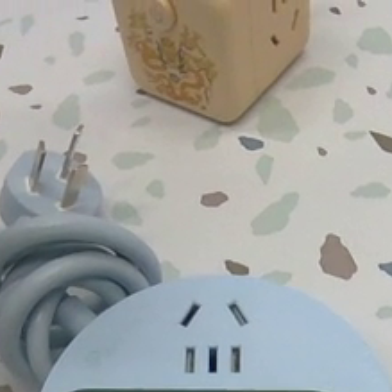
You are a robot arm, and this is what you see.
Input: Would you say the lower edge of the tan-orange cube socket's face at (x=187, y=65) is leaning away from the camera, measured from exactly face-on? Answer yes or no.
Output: Yes.
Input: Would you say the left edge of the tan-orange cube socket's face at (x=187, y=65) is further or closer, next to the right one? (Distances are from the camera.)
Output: Further.
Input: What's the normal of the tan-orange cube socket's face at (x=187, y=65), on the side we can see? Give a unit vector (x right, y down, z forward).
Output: x=-0.58, y=0.64, z=-0.50
